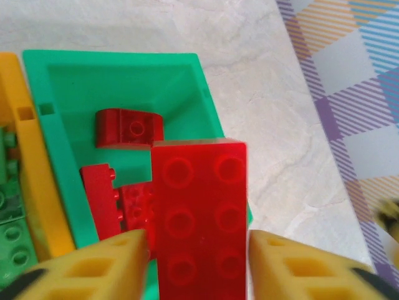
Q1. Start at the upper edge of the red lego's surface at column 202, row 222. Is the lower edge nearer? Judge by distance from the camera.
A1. No.

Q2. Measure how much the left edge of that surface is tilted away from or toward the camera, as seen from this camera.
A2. 7 degrees toward the camera.

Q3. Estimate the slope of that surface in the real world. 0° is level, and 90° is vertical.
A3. 34 degrees.

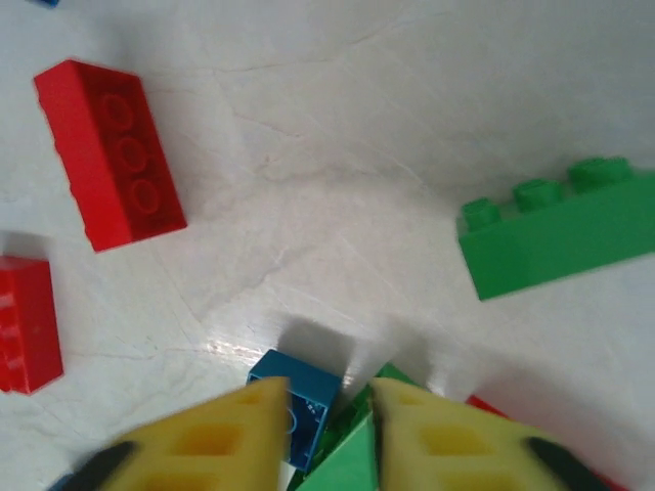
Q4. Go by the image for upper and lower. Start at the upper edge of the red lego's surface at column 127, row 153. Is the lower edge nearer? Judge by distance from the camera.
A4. Yes.

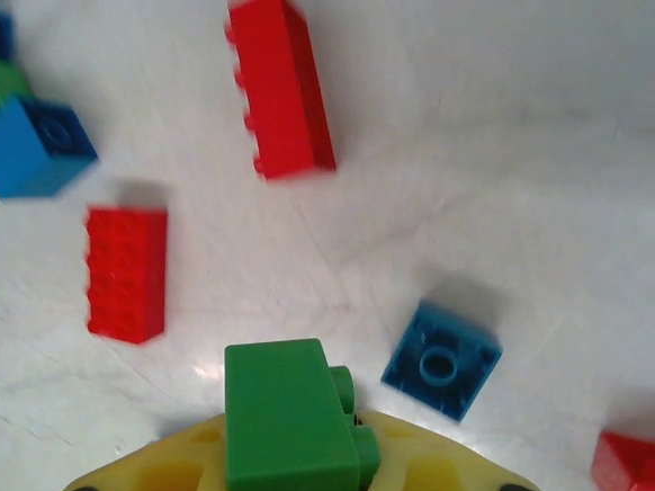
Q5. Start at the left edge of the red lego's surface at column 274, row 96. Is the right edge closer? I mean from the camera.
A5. Yes.

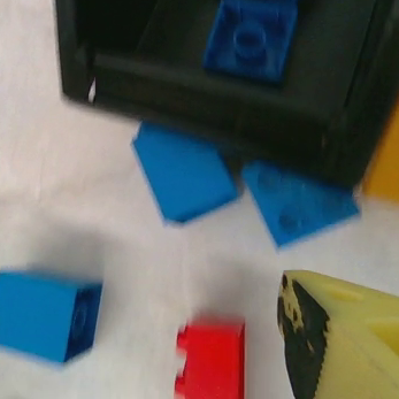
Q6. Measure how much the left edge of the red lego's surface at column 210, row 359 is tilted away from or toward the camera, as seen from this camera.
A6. 8 degrees away from the camera.

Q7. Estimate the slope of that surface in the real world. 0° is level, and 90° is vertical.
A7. 1 degree.

